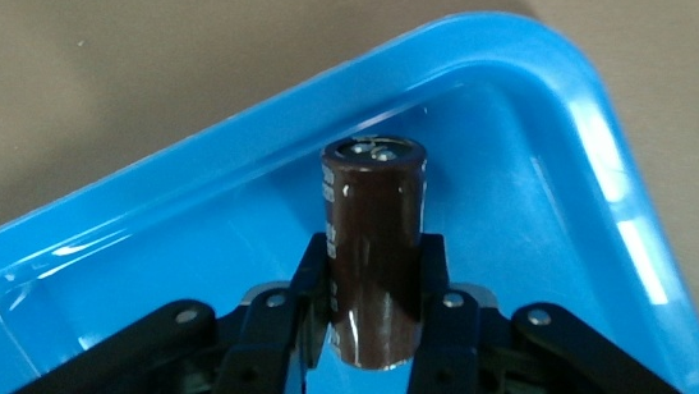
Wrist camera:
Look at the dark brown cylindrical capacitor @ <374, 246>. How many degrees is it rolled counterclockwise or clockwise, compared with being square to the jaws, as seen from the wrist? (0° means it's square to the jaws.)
1° clockwise
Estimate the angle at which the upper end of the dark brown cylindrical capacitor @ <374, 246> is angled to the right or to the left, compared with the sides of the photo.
0°
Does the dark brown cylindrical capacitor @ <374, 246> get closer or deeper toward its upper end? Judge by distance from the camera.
closer
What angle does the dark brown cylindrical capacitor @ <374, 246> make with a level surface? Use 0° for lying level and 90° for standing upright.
3°
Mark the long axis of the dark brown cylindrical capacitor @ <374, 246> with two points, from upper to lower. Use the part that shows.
<373, 137> and <375, 369>
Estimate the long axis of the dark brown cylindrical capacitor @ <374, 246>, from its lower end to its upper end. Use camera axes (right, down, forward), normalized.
[-0.02, -0.94, -0.35]
